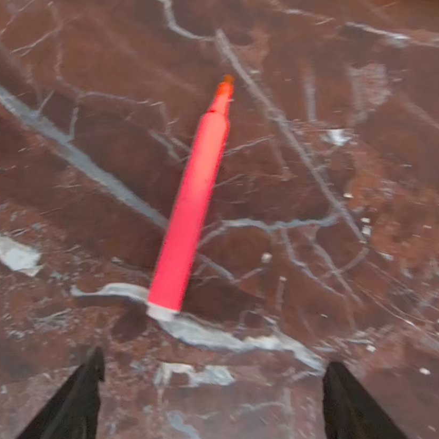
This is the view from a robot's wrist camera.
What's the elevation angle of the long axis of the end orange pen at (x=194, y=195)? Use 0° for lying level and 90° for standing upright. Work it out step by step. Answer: Ends: upper (x=228, y=75); lower (x=159, y=320)
Axis, lower to upper (right, down, forward): [0.26, -0.95, 0.18]
Up: [0.16, -0.14, -0.98]
Result: 0°
